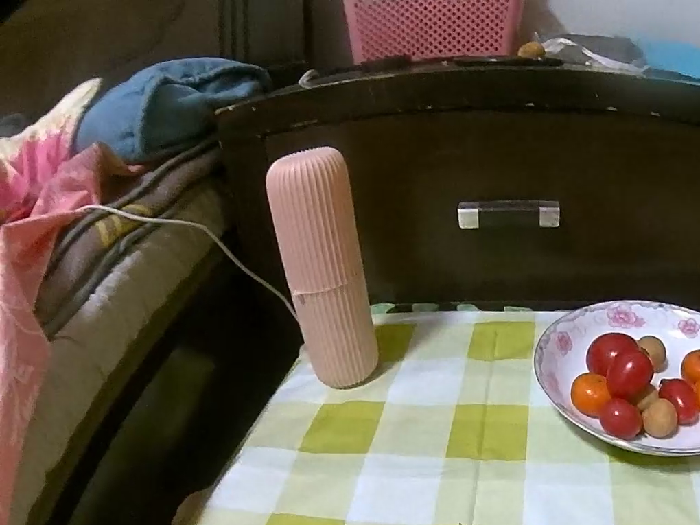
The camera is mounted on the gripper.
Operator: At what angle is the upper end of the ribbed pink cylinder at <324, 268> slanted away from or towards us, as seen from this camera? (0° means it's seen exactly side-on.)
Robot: Towards us by 22°
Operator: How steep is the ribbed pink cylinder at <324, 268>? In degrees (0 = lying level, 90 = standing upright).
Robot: 88°
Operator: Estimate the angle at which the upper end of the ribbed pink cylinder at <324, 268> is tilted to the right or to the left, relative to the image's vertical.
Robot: To the left by 13°
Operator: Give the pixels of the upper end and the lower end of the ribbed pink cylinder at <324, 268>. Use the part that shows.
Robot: <301, 151> and <355, 385>
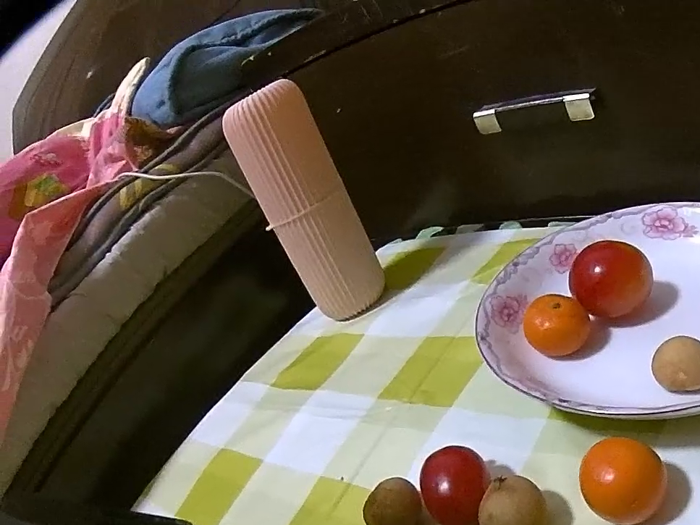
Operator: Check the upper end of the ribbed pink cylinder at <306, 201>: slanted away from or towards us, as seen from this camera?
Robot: Towards us
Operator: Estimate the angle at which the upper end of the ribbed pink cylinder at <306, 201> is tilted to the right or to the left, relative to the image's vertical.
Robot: To the left by 25°
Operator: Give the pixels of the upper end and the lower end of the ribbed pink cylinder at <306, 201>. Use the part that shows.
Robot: <258, 90> and <360, 312>
